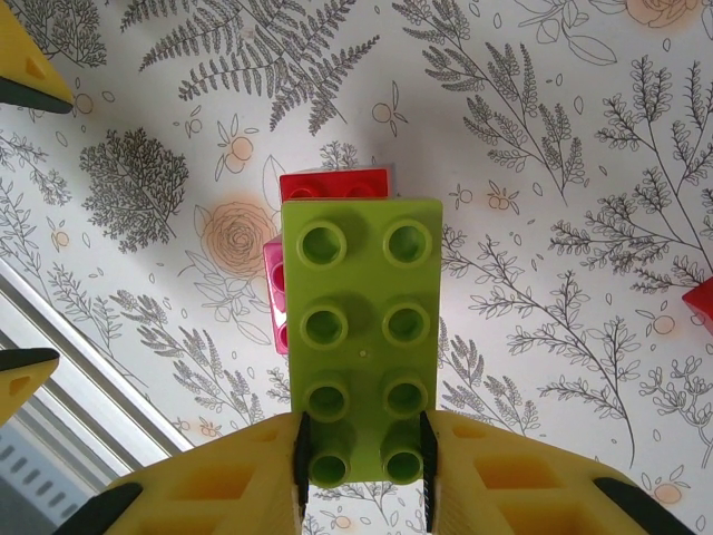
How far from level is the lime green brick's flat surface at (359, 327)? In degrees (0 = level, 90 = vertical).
11 degrees
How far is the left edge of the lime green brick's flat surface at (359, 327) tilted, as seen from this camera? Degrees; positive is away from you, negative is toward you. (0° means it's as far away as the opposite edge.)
-3
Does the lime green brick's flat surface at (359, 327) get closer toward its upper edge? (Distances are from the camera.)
yes
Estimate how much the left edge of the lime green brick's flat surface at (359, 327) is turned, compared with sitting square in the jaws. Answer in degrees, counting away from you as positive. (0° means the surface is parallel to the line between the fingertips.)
-3
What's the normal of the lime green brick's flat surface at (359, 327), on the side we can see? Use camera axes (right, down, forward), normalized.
(0.05, 0.26, -0.96)
